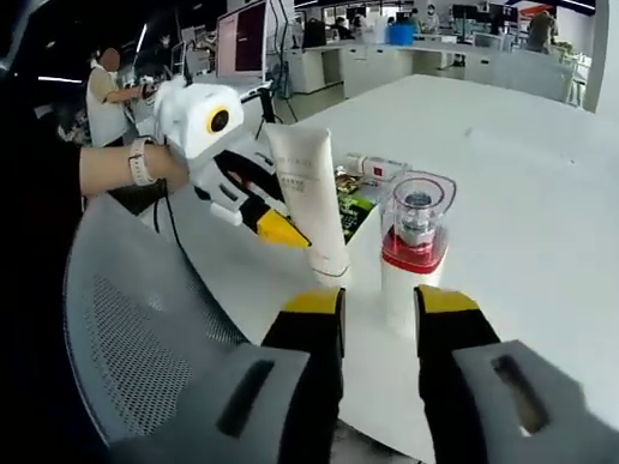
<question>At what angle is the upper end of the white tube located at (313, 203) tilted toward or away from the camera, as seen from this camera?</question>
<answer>35 degrees toward.</answer>
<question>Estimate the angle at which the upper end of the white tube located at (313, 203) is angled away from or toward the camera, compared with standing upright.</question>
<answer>7 degrees away.</answer>
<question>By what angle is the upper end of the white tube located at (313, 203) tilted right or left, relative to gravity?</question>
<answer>1 degree right.</answer>
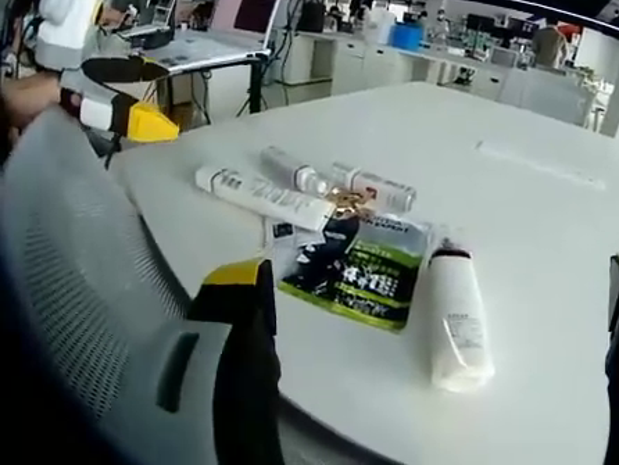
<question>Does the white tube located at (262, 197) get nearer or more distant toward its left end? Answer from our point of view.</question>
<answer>More distant.</answer>
